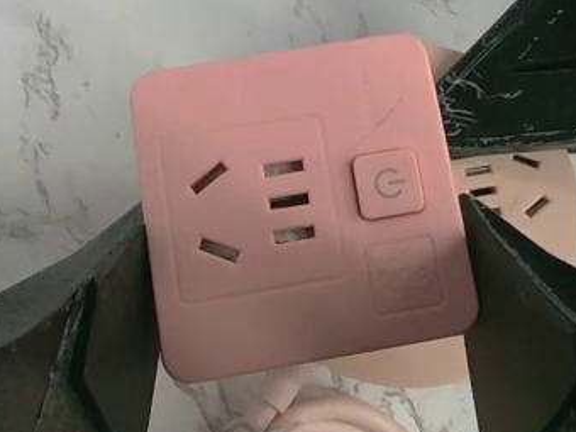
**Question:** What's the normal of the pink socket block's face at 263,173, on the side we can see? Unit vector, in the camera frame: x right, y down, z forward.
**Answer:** (-0.03, -0.08, -1.00)

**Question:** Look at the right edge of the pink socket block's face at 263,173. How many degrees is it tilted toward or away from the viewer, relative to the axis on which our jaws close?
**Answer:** 2° away

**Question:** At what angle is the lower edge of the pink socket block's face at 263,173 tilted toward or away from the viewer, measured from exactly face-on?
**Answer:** 8° toward

